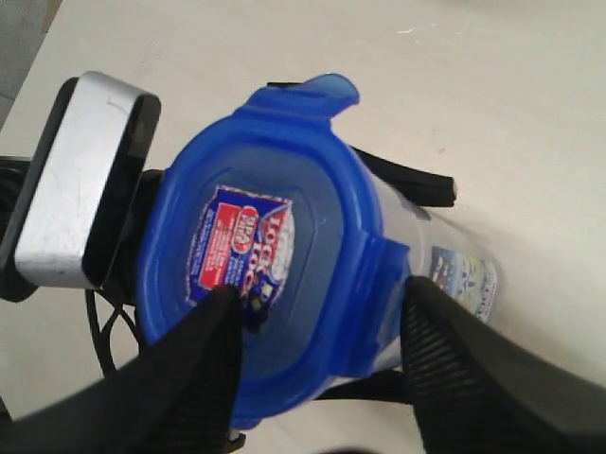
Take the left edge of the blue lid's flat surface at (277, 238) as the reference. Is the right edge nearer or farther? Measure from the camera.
Nearer

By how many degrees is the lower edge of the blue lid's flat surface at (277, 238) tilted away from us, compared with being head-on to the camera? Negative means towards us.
-5

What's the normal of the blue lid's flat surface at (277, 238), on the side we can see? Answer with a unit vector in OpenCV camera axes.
x=-0.45, y=-0.09, z=-0.89

